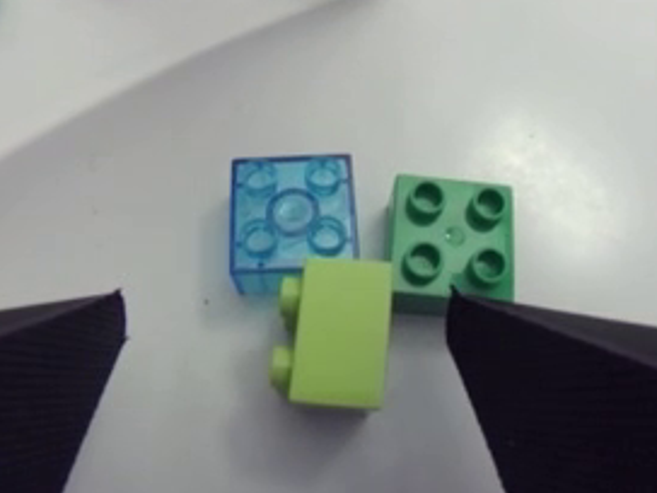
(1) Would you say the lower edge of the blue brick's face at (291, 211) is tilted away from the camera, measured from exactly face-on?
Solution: no
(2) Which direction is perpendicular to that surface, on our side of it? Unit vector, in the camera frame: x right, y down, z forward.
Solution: (0.03, -0.31, -0.95)
